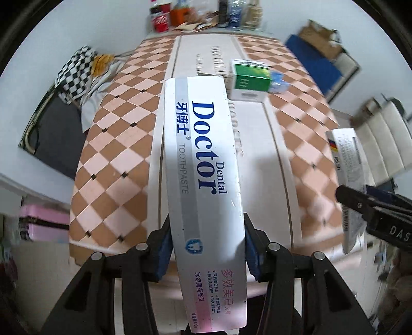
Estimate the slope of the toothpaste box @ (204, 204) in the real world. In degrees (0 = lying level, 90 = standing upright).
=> 11°
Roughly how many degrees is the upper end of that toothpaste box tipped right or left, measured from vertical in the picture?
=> left by 6°
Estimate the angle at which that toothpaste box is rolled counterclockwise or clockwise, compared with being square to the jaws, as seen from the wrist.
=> counterclockwise by 7°
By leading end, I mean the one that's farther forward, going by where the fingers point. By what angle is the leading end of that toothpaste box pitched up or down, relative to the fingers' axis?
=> up by 69°
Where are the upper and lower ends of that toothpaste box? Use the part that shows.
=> (192, 75) and (218, 331)
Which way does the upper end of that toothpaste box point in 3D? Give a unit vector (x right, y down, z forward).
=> [-0.10, -0.98, 0.15]
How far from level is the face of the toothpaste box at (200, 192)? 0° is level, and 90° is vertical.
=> 11°
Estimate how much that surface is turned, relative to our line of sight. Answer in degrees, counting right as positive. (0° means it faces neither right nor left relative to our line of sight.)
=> 3
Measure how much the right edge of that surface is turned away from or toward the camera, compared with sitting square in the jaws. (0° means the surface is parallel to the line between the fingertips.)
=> away by 4°
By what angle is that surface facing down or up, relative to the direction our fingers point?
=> up by 22°
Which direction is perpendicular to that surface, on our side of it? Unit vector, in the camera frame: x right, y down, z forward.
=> [0.09, -0.16, -0.98]
